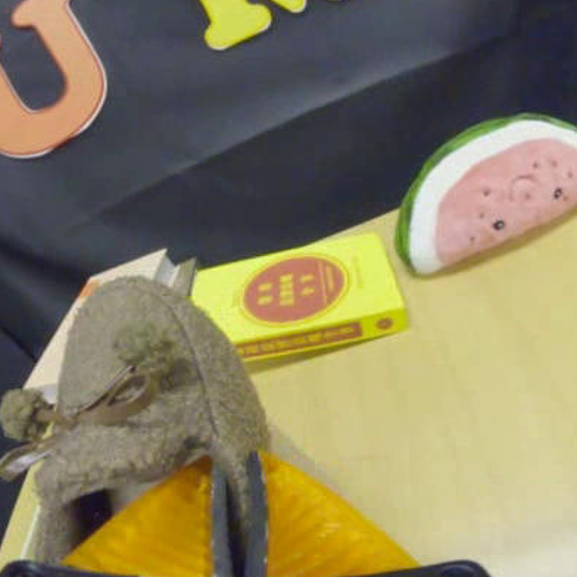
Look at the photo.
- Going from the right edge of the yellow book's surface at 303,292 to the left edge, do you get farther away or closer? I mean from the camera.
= farther away
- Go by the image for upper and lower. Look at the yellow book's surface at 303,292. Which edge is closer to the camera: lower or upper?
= lower
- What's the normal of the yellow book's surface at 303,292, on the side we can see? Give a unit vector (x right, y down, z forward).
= [-0.26, -0.72, -0.64]
